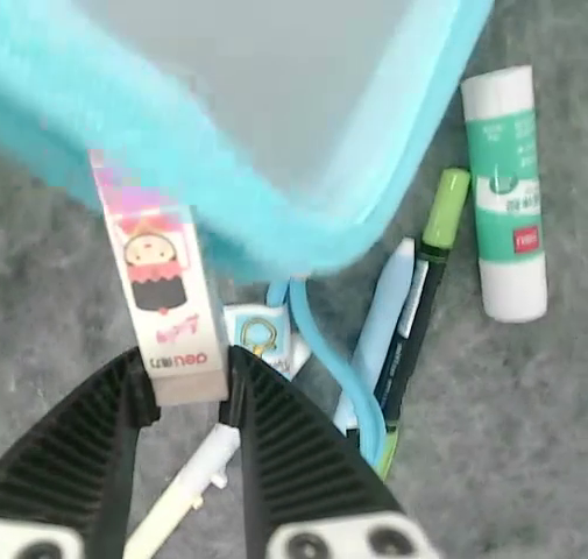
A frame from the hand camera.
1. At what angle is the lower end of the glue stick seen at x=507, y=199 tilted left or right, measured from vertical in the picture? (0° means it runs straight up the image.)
5° right.
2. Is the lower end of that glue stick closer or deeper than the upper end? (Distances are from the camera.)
Deeper.
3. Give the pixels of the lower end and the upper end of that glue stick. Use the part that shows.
x=518, y=323 and x=495, y=71
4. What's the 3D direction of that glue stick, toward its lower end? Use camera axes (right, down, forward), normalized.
x=0.20, y=0.93, z=0.31
